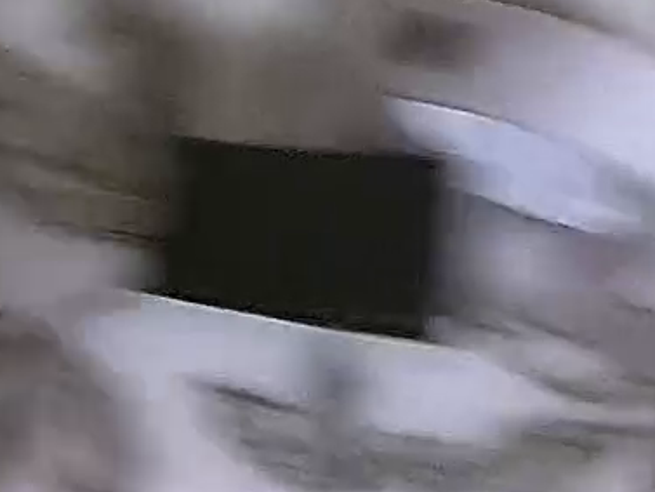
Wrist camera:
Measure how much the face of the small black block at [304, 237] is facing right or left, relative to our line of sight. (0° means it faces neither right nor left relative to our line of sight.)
left by 2°
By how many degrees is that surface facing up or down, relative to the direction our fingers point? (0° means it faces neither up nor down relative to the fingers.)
up by 41°
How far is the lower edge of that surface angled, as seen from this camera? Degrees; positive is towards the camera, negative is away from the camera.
5
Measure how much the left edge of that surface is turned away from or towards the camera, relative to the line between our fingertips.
away by 1°
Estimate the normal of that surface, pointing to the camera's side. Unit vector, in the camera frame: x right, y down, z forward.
x=-0.01, y=-0.08, z=-1.00
